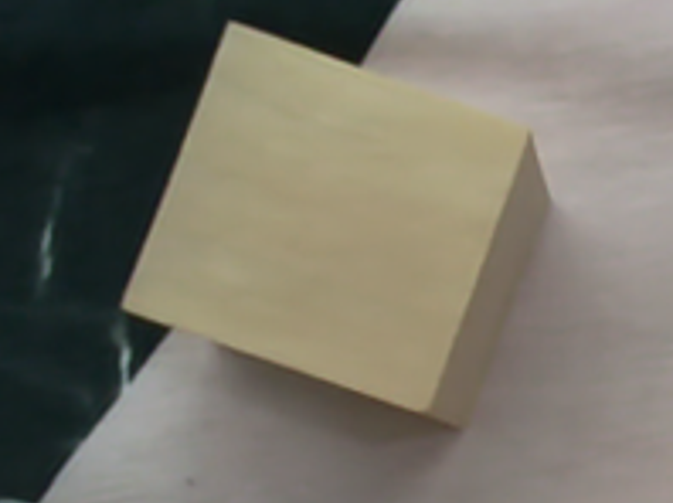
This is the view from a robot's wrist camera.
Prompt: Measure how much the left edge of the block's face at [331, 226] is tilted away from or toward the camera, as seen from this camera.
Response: 11 deg away.

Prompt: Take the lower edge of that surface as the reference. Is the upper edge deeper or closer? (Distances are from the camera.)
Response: Deeper.

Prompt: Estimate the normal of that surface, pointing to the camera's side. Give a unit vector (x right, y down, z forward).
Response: (-0.18, -0.19, -0.96)

